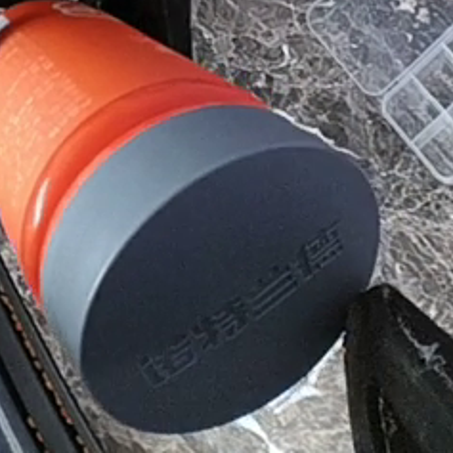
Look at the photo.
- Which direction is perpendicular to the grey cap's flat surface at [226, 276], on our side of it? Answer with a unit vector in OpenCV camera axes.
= [0.49, 0.46, -0.74]
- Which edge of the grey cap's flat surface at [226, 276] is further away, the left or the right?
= The right edge.
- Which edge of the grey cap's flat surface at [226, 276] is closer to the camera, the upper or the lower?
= The upper edge.
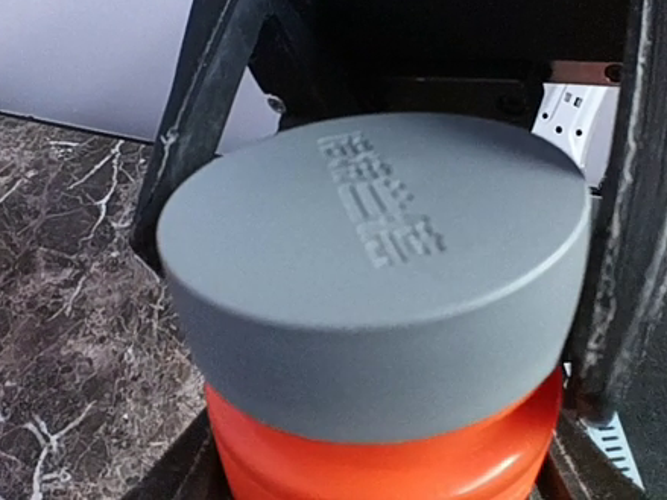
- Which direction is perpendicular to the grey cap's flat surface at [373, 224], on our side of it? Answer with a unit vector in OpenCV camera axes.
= [-0.13, -0.82, -0.56]
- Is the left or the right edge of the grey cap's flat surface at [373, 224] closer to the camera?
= The right edge.
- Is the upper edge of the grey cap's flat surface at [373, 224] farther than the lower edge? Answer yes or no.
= Yes.
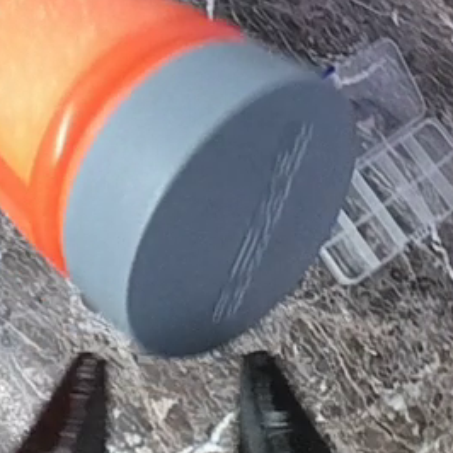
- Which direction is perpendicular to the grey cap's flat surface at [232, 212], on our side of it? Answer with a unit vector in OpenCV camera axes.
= [0.68, 0.47, -0.56]
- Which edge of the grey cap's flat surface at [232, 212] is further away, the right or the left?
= The right edge.
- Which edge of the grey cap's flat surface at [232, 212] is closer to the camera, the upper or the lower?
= The upper edge.
